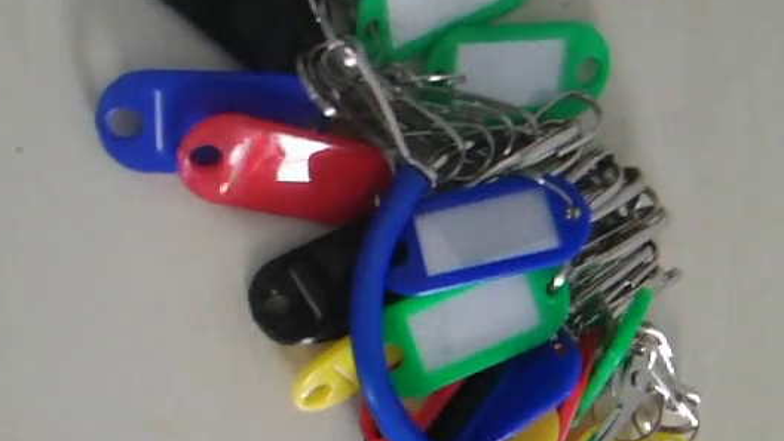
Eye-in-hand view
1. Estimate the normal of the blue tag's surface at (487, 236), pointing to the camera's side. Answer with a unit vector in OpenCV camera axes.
x=0.12, y=-0.34, z=-0.93
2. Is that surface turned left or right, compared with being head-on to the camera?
right
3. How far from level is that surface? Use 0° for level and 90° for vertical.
29°
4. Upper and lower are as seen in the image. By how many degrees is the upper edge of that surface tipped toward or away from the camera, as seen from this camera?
19° away from the camera
